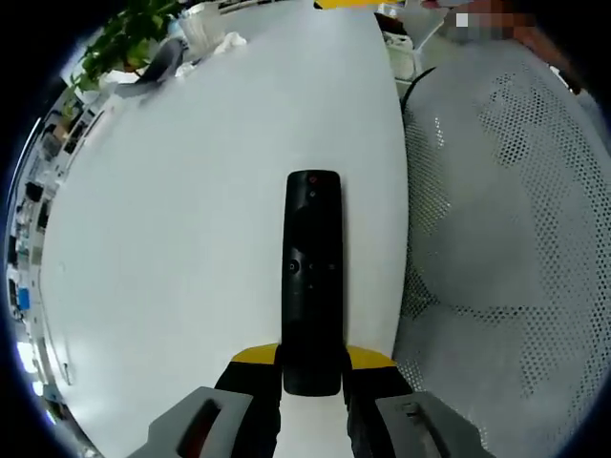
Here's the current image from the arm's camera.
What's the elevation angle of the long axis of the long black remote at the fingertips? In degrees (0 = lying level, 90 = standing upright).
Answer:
5°.
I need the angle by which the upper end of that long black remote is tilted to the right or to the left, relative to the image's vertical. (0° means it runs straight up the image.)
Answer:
1° right.
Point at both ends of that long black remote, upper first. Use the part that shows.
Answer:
315,170 and 310,395
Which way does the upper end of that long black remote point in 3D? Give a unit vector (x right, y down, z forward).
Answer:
(0.03, -0.98, 0.19)
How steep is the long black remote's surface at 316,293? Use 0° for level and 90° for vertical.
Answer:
6°.
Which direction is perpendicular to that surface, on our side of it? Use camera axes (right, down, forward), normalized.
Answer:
(-0.04, -0.19, -0.98)
